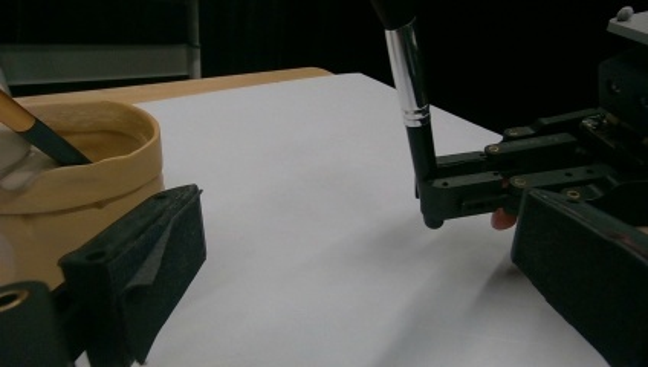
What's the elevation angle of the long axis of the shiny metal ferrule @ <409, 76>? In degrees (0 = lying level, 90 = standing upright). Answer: 61°
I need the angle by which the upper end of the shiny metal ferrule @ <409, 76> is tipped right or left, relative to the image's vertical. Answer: 11° left
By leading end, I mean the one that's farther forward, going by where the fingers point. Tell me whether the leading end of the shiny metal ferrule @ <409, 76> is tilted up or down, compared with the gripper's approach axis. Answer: down
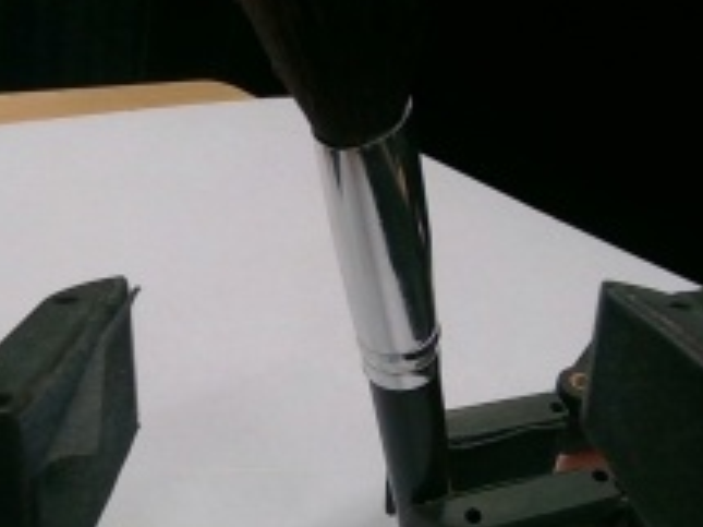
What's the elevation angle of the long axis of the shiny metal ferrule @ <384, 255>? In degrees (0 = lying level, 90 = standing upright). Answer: 62°
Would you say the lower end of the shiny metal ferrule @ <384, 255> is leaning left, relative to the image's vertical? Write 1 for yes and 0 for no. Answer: 0
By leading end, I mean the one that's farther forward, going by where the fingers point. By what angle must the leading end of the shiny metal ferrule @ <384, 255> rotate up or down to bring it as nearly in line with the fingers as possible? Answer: turn it 66° up
